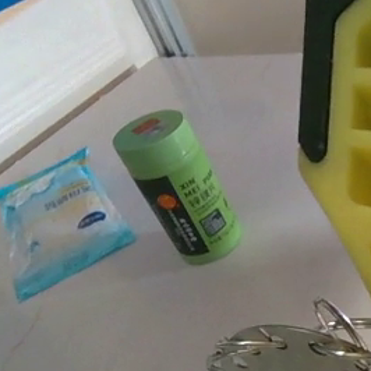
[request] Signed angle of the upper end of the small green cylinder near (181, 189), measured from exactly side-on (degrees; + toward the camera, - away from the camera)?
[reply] 28
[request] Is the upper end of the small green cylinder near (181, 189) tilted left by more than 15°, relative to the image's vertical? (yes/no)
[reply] Yes
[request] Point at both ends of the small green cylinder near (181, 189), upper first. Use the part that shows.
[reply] (138, 117) and (222, 257)
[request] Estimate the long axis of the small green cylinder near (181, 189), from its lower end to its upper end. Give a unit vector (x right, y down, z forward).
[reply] (-0.43, -0.78, -0.45)
